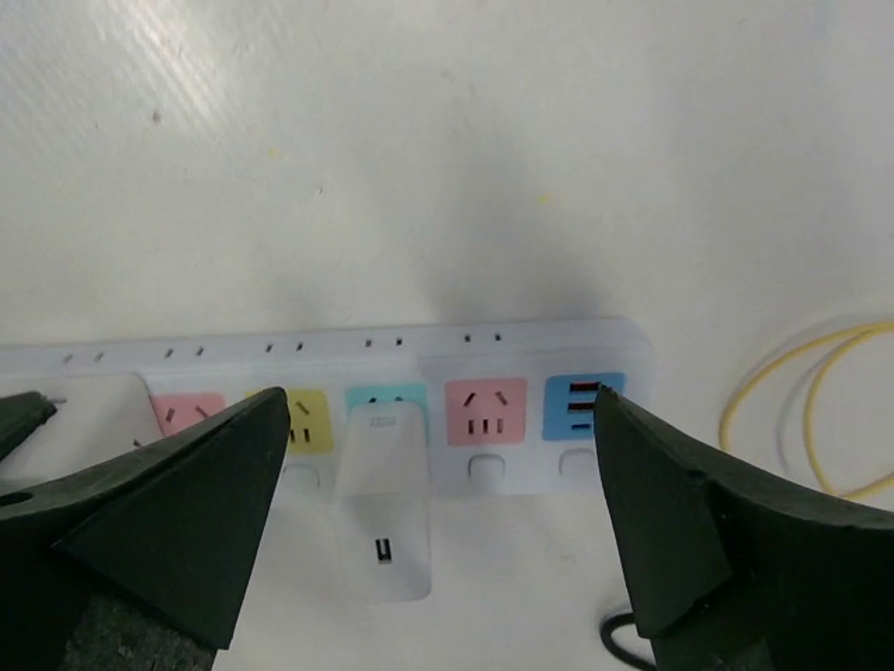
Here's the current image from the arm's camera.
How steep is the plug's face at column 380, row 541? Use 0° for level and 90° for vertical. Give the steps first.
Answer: Normal (right, down, forward): x=0.05, y=0.42, z=-0.91
Up: x=0.03, y=0.45, z=-0.89
Result: 2°
